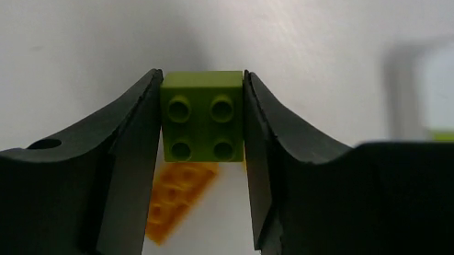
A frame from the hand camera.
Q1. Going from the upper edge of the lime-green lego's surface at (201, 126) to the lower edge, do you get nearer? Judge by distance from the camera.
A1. no

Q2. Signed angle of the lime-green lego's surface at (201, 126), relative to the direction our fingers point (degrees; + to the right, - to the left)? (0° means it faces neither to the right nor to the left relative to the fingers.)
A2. 0

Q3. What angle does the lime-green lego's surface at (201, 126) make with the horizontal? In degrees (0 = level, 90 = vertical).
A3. 11°

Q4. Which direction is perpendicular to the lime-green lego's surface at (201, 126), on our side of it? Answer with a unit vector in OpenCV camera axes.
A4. [0.02, 0.47, -0.88]

